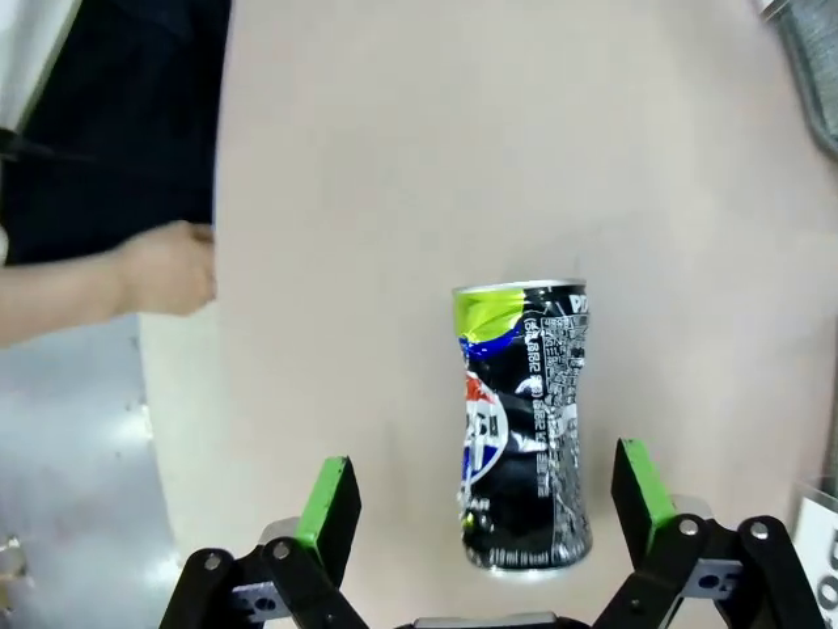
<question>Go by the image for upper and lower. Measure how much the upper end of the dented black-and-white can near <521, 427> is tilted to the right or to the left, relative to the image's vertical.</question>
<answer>left by 1 degree</answer>
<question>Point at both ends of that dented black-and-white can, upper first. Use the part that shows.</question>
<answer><516, 282> and <522, 573></answer>
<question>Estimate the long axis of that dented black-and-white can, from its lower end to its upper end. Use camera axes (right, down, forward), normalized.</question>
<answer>x=-0.05, y=-1.00, z=0.01</answer>
